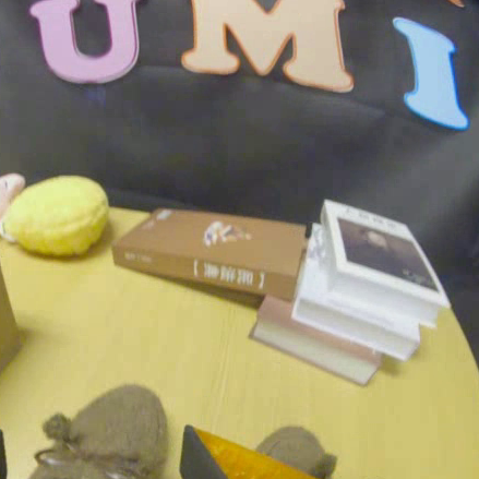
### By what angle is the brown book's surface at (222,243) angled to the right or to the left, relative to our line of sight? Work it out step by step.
Normal (right, down, forward): [0.03, -0.90, -0.43]
Result: right by 1°

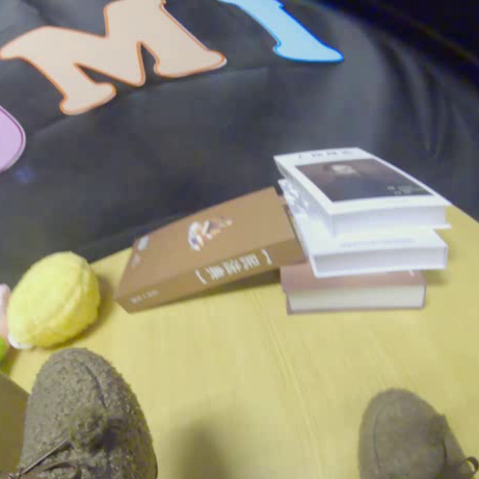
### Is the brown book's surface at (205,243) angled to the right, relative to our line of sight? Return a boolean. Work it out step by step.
Normal (right, down, forward): [-0.42, -0.76, -0.49]
Result: false

